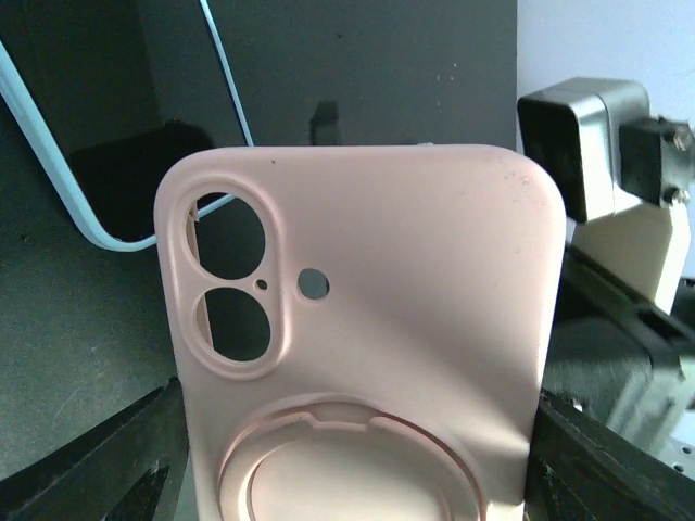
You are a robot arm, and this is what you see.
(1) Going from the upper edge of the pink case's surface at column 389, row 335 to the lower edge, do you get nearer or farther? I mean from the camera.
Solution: farther
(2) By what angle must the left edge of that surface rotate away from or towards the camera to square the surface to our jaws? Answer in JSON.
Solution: {"turn": "towards", "degrees": 4}
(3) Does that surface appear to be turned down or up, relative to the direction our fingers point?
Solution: up
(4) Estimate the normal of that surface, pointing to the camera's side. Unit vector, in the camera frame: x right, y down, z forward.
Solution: (-0.09, 0.23, -0.97)
